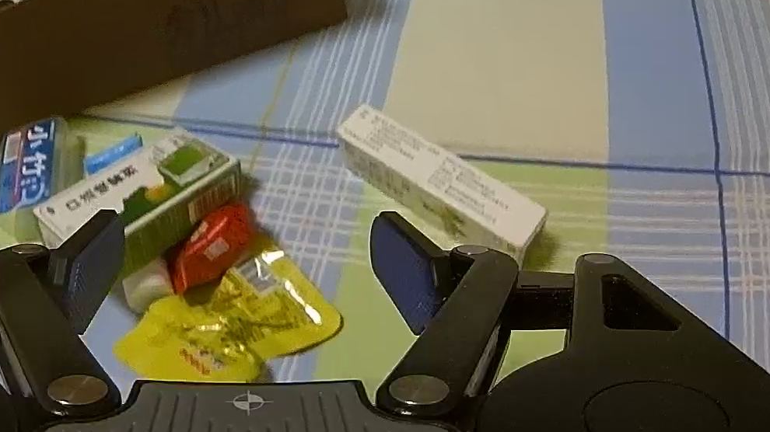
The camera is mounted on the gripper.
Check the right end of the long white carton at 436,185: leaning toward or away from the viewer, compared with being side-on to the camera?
Toward the viewer
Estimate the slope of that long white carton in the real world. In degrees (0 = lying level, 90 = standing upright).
3°
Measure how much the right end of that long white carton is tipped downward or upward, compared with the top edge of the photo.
Downward by 32°
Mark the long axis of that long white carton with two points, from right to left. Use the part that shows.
531,244 and 340,125
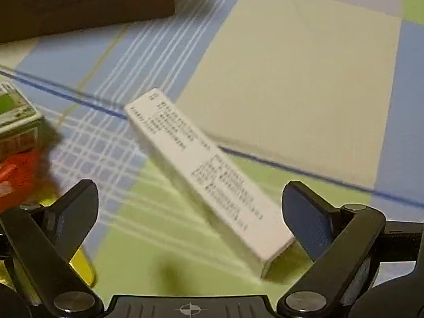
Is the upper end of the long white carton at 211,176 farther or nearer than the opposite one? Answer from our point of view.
Farther
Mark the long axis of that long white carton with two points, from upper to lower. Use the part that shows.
134,97 and 289,252
